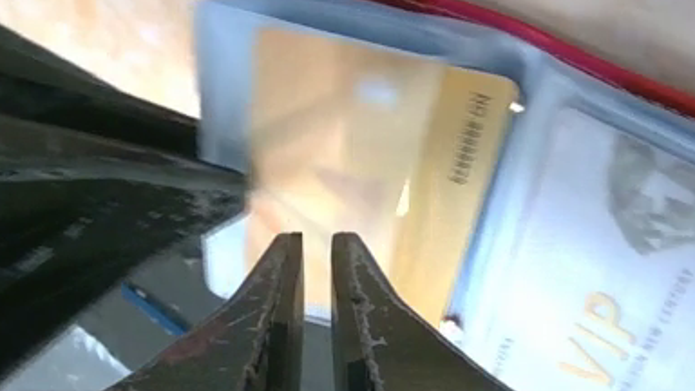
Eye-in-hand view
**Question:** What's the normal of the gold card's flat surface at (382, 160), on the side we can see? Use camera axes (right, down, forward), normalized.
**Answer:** (-0.19, 0.64, -0.75)

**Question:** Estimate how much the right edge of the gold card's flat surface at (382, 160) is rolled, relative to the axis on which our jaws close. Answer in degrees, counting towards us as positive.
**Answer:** 12

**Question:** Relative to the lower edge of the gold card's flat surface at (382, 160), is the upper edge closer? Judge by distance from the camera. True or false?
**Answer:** true

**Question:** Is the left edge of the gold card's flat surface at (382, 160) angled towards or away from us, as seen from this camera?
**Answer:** away

